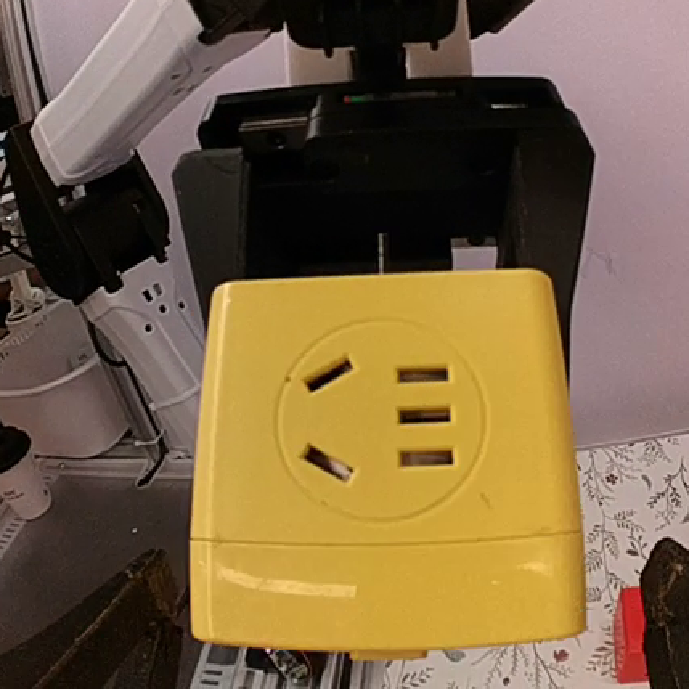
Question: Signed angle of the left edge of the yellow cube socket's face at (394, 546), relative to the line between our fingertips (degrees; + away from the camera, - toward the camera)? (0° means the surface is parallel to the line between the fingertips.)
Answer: 2

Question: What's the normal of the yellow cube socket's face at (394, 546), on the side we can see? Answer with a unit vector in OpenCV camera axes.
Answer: [-0.14, -0.38, -0.92]

